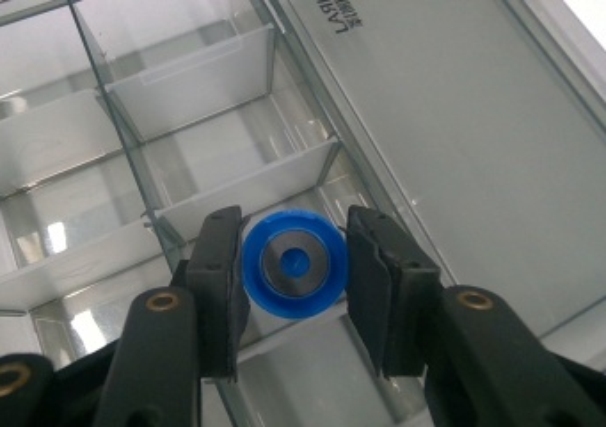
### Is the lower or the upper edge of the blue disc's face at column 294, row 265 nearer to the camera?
upper

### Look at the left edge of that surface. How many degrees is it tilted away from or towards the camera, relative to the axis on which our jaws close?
2° away

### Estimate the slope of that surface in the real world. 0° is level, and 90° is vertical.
21°

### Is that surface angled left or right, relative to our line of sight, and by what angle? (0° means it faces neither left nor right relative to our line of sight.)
4° right

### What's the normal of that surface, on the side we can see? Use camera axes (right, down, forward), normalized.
x=0.08, y=0.08, z=-0.99

